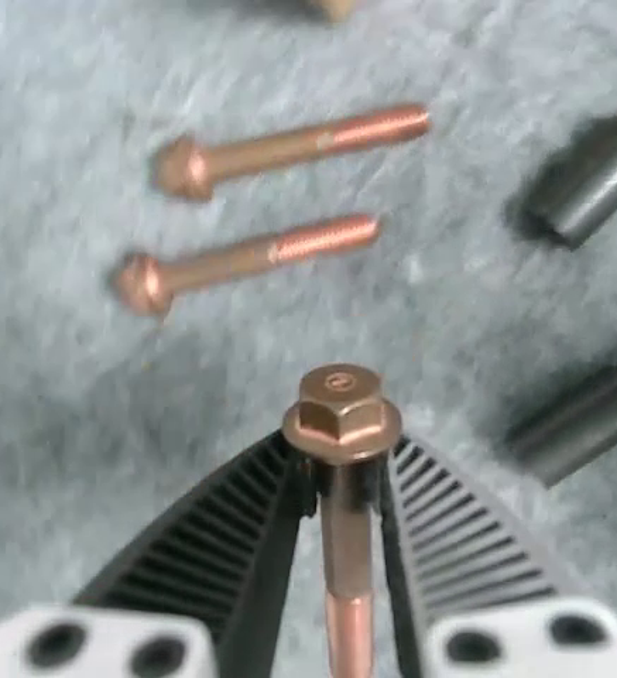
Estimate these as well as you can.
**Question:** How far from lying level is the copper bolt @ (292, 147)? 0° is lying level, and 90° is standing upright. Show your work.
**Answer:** Ends: right (428, 118); left (156, 177)
Axis, left to right (right, down, forward): (0.97, -0.20, -0.11)
Up: (-0.19, 0.05, -0.98)
Result: 6°.

